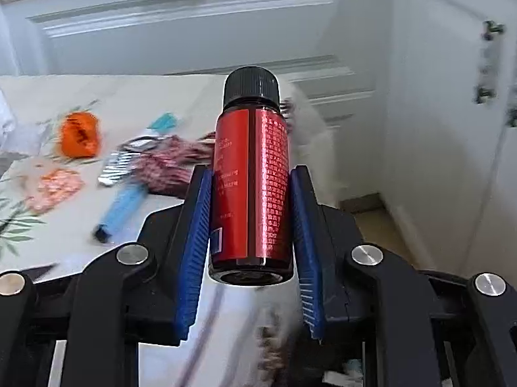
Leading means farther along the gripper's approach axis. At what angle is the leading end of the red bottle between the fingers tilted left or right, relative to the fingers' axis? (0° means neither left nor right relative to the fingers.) 1° right.
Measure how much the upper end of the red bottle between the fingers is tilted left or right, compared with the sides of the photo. 1° right.
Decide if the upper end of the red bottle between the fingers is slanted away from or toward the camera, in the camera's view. Away.
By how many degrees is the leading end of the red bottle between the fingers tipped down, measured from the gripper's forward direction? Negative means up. -32
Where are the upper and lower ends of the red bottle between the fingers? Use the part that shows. (252,66) and (248,285)
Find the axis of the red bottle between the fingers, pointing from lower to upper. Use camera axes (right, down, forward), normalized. (0.01, -0.89, 0.45)
